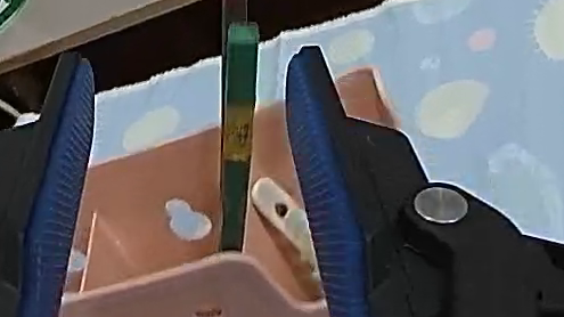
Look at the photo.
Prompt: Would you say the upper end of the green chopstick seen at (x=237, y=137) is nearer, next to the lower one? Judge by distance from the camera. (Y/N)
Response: Y

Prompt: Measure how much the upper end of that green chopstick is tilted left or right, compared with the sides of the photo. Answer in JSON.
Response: {"direction": "right", "degrees": 3}

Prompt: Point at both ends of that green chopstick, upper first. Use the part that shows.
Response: (x=242, y=22) and (x=230, y=251)

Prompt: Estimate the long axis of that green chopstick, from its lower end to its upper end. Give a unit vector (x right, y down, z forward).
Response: [0.07, -0.71, -0.70]

